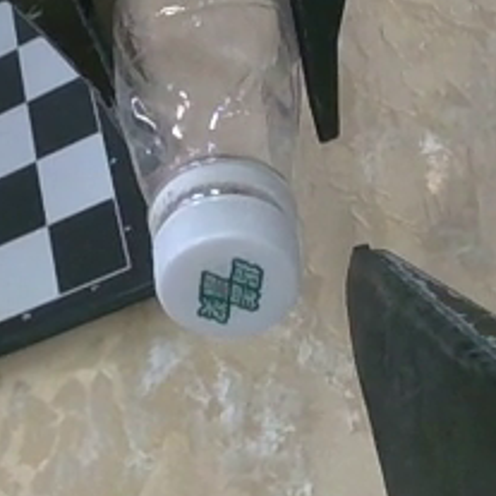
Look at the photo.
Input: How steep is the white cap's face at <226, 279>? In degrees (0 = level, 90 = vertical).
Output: 61 degrees.
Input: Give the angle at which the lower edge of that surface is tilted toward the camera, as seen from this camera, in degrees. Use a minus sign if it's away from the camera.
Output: -39
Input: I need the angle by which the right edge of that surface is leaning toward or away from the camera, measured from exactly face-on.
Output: 3 degrees away.
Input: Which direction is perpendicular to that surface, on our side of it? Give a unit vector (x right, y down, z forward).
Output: x=0.06, y=0.60, z=-0.80
